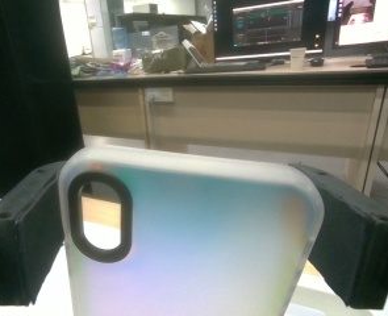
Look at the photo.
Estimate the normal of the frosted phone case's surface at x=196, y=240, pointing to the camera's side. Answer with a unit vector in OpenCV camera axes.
[0.03, 0.36, -0.93]

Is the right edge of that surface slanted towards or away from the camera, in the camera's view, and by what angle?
away from the camera by 2°

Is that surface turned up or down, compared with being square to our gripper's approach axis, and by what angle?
down by 3°

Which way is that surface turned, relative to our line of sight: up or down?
down

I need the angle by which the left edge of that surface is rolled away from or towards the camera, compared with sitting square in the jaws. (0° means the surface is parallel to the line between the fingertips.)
away from the camera by 7°

